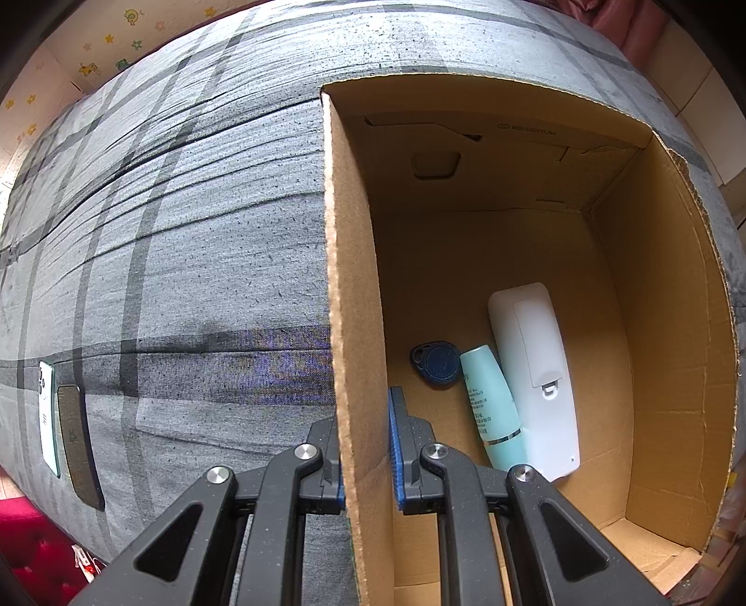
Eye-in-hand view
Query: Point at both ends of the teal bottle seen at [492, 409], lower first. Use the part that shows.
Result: [510, 469] and [472, 349]
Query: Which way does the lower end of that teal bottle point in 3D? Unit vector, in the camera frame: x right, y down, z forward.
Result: [0.29, 0.89, -0.36]
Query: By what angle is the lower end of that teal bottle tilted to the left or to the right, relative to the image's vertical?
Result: to the right by 17°
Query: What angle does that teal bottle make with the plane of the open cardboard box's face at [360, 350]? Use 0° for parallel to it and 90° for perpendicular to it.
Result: 13°
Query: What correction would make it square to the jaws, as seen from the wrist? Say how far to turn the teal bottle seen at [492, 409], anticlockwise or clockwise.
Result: turn it clockwise by 20°
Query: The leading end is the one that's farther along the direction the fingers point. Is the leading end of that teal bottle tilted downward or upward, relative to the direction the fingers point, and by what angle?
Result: upward by 56°
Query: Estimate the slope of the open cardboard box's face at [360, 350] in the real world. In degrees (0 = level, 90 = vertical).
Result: 76°
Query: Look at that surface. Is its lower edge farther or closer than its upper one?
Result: closer
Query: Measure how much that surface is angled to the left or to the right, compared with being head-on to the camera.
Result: to the right by 70°
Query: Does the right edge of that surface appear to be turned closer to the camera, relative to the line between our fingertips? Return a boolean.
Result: false
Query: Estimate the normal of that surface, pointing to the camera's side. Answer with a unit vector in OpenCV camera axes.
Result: [0.95, -0.16, -0.28]
